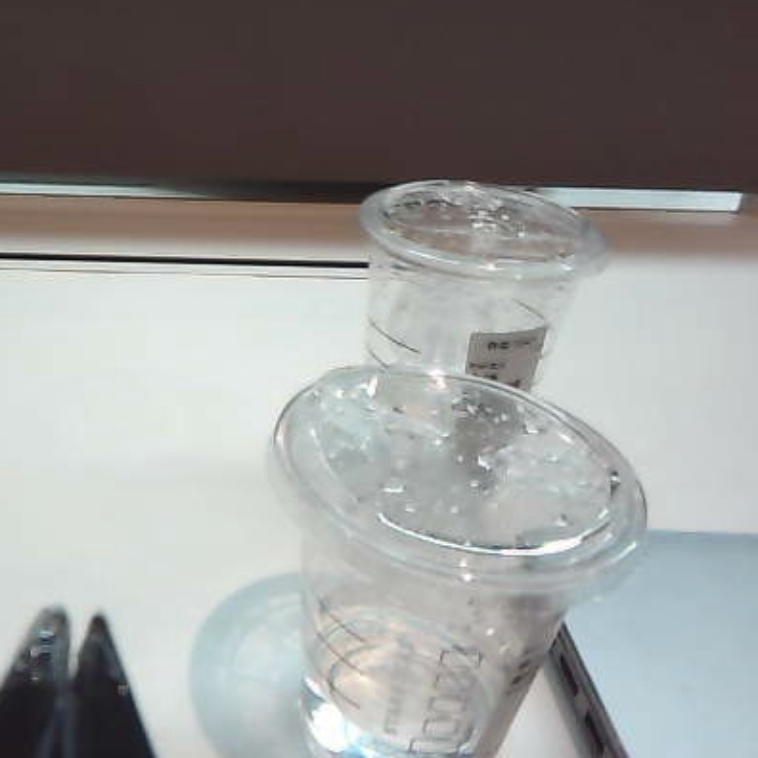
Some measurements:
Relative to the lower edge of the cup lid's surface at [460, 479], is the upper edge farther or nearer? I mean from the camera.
Farther.
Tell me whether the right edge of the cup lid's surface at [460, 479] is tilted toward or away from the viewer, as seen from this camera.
Away.
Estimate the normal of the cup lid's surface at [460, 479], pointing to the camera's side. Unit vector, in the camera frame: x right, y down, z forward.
[0.17, -0.82, -0.54]
